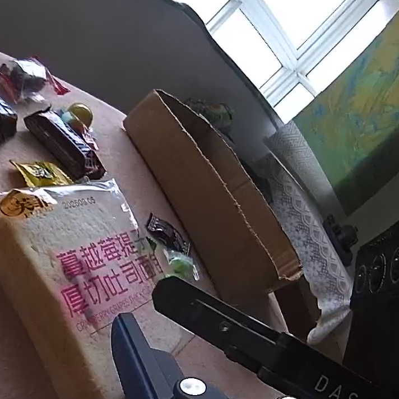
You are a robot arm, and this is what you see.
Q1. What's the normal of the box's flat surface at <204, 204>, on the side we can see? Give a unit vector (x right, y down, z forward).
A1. [-0.54, -0.01, -0.84]

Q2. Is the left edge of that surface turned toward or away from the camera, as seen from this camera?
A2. Away from the camera

